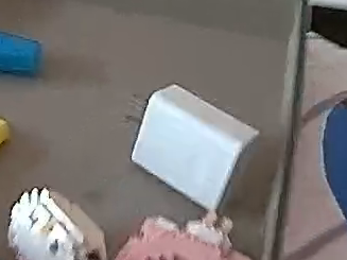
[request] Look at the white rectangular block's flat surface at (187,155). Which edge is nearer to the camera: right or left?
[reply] right
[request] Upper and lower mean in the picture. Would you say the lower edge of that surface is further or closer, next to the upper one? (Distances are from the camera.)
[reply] further
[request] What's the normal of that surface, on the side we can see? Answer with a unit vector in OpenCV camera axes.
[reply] x=-0.59, y=0.35, z=-0.72
